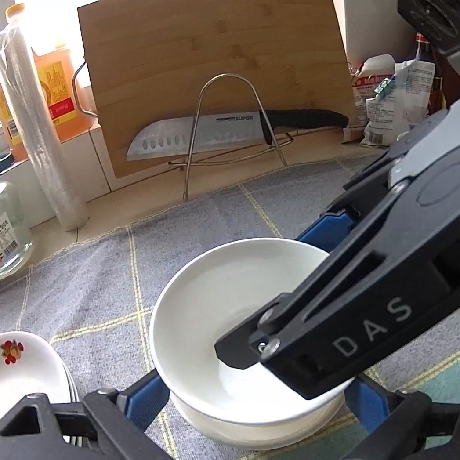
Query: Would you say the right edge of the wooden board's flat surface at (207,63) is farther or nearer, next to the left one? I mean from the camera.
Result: Farther
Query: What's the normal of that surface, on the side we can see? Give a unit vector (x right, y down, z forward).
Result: [0.25, 0.24, -0.94]
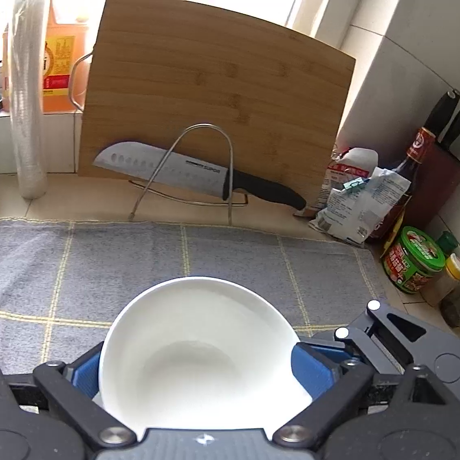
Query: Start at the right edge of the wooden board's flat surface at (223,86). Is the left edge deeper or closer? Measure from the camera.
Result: Closer
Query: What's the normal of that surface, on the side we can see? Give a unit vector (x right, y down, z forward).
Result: [0.26, 0.42, -0.87]
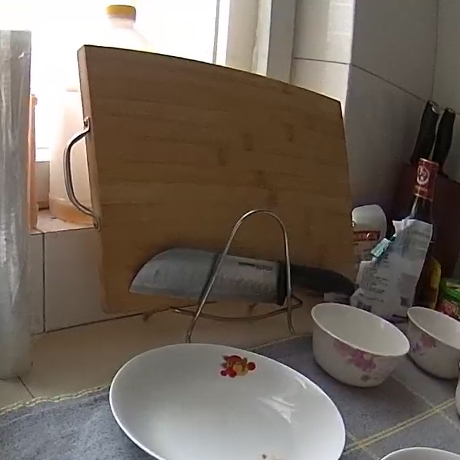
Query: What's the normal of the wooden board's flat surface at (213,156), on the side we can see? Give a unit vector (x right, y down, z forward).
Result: [0.66, -0.04, -0.75]
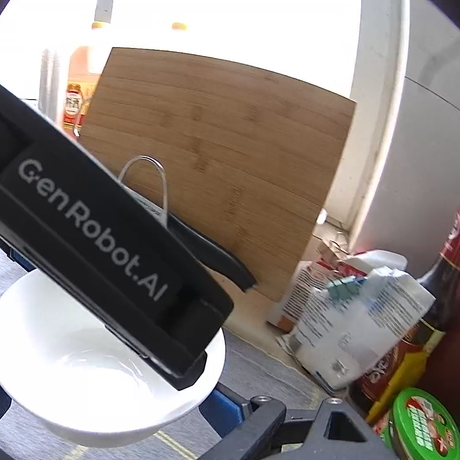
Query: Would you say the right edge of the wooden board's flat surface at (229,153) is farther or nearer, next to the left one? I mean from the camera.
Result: Nearer
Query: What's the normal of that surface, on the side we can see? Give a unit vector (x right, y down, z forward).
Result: [-0.26, -0.05, -0.96]
